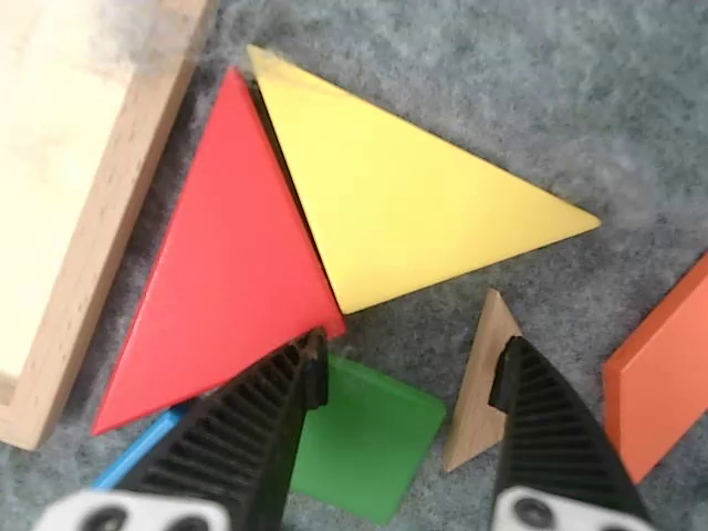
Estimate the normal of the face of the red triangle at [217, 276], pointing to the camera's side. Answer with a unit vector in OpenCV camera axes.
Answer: [0.08, 0.12, -0.99]
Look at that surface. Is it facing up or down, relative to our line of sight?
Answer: down
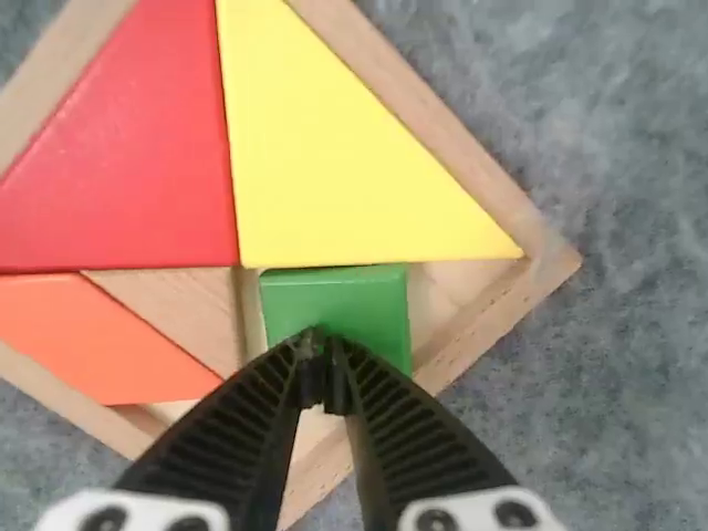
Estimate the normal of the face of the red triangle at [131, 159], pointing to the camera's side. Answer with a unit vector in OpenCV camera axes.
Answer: [0.06, 0.32, -0.95]
